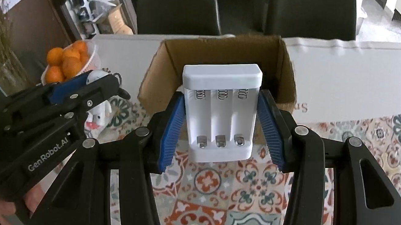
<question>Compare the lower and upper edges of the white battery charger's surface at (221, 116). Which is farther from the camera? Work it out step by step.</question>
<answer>Normal (right, down, forward): x=-0.08, y=0.50, z=-0.86
Result: lower</answer>
